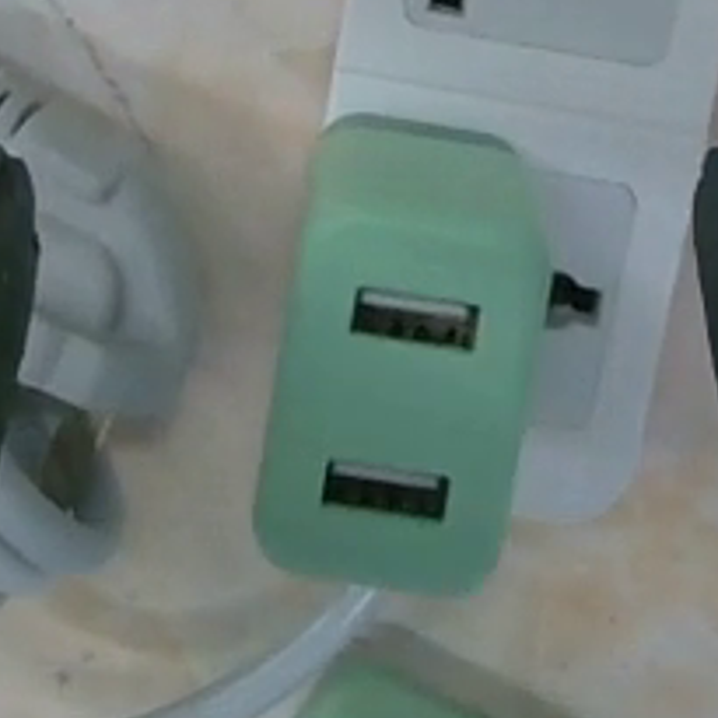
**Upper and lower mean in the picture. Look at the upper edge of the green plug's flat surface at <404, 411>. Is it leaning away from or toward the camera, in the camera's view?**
Toward the camera.

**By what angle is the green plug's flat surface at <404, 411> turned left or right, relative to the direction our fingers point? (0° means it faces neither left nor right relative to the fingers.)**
0°.

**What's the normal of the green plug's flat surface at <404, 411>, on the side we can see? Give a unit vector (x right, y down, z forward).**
(-0.02, 0.36, -0.93)

